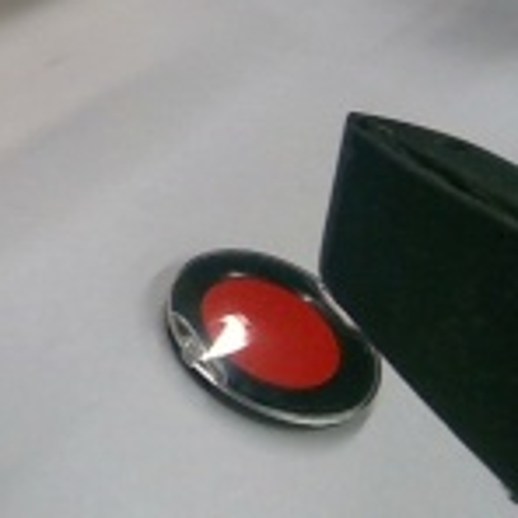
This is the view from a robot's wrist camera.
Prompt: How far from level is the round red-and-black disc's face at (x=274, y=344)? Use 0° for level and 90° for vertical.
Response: 0°

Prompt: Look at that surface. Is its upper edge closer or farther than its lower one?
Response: Farther

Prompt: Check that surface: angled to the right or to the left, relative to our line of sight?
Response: To the right

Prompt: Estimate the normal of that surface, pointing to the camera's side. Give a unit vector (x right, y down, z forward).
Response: x=0.36, y=-0.66, z=-0.66

